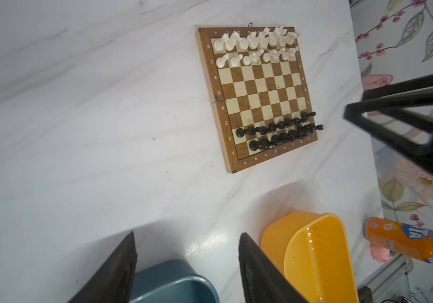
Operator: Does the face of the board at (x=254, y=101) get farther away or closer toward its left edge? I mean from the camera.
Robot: Closer.
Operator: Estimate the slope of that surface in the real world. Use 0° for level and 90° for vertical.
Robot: 0 deg.
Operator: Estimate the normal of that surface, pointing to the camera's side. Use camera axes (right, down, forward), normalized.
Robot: (0.50, -0.04, -0.87)
